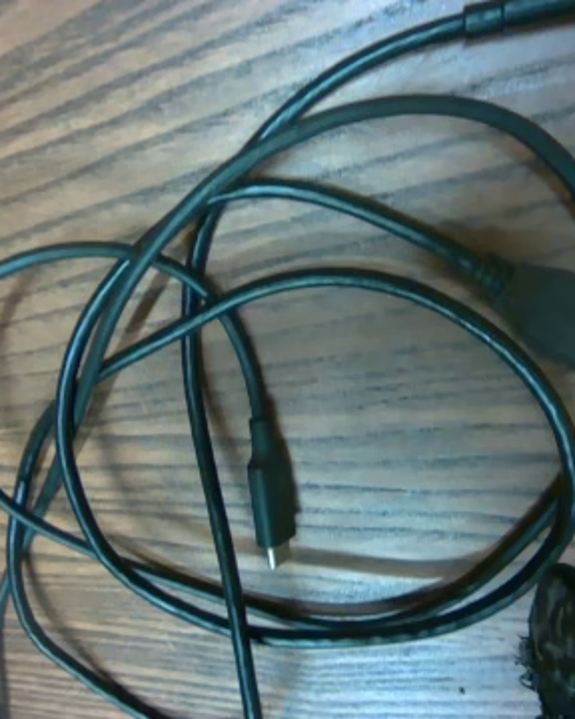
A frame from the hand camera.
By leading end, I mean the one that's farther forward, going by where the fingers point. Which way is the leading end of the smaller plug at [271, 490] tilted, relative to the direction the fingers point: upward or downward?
Upward
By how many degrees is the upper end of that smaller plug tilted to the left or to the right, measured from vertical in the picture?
6° to the left
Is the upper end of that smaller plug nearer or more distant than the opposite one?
Nearer
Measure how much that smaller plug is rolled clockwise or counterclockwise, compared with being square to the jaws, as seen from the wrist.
7° counterclockwise
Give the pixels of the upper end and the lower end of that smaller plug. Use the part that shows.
[263, 417] and [279, 567]
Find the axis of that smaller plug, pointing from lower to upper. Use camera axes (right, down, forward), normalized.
[-0.10, -0.99, -0.11]
